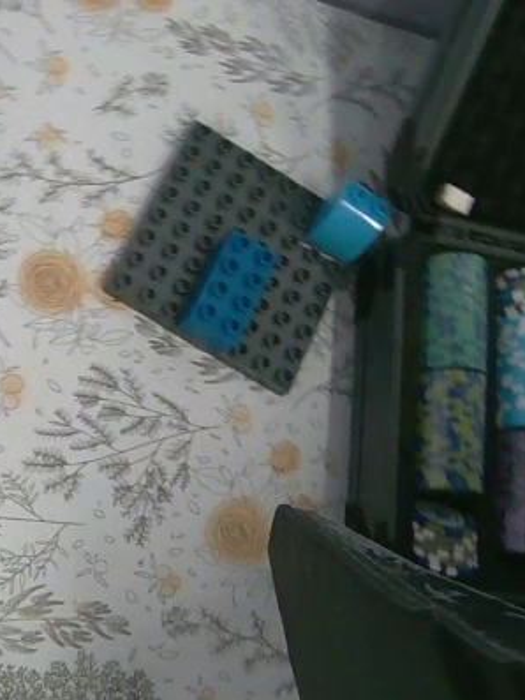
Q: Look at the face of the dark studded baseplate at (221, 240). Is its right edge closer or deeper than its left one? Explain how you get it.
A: Normal (right, down, forward): [0.44, -0.24, -0.86]
Result: deeper
